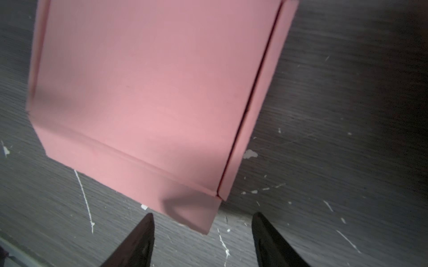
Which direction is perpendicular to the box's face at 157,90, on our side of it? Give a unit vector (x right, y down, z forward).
[-0.14, 0.08, -0.99]
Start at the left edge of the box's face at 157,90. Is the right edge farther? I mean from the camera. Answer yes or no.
no
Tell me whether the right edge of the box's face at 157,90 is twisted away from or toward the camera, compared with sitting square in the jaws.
toward
